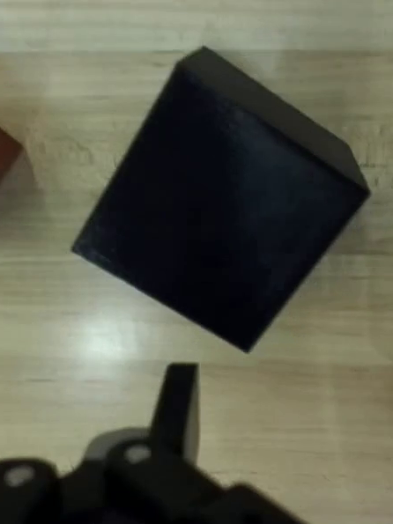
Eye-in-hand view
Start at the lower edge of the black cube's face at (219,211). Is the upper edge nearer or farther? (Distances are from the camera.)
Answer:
Nearer
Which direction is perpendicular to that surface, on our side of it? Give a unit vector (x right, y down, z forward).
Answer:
x=-0.12, y=0.34, z=-0.93
